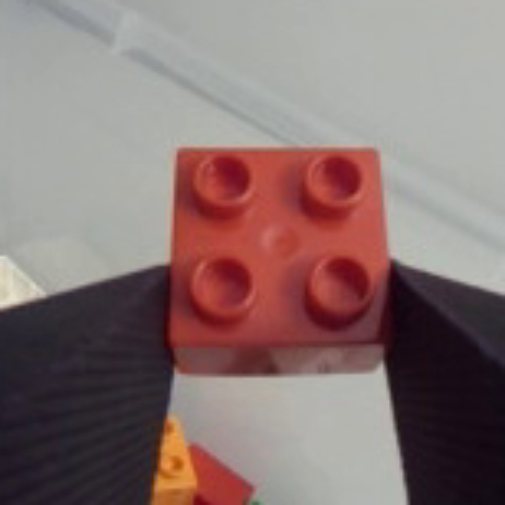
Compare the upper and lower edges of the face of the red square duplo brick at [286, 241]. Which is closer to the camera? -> Lower
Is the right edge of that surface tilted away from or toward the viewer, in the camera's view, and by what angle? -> Toward by 1 degree
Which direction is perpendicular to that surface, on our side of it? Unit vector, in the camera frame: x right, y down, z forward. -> (-0.06, -0.27, -0.96)
